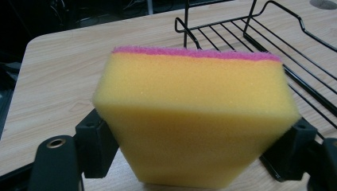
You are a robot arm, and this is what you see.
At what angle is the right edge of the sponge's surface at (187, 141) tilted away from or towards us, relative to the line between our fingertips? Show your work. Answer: Normal (right, down, forward): x=-0.11, y=0.77, z=-0.63
Line between the fingertips: x=1.00, y=0.00, z=0.00
Result: towards us by 6°
